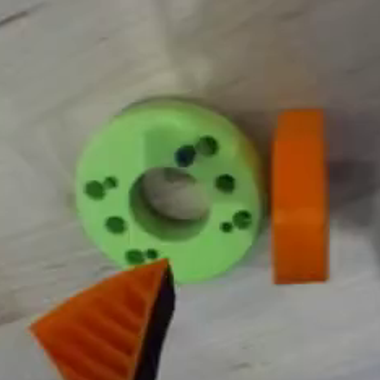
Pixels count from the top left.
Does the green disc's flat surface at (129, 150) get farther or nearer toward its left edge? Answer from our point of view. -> Farther.
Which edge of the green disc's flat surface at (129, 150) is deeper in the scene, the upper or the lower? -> Lower.
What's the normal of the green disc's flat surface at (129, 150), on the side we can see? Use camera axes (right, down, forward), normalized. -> [-0.20, 0.39, -0.90]
